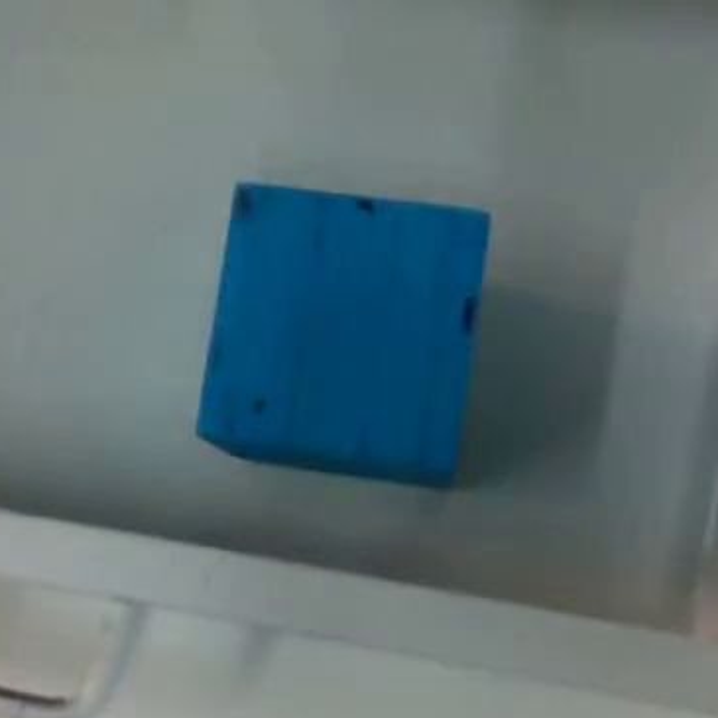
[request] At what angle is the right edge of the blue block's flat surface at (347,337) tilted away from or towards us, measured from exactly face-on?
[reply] Towards us by 5 degrees.
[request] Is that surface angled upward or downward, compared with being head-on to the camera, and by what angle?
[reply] Upward by 11 degrees.
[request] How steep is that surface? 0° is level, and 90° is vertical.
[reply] 9 degrees.
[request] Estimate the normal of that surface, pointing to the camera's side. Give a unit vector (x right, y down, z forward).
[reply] [-0.08, -0.17, -0.98]
